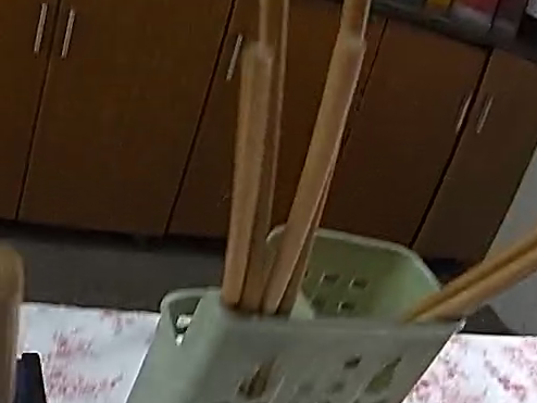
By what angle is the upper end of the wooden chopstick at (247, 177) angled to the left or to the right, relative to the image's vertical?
to the right by 7 degrees
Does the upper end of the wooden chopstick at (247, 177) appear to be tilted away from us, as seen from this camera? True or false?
false
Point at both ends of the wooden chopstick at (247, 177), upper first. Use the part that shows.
(259, 44) and (228, 309)
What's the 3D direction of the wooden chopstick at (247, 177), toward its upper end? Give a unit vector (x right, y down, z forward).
[0.11, -0.63, -0.77]
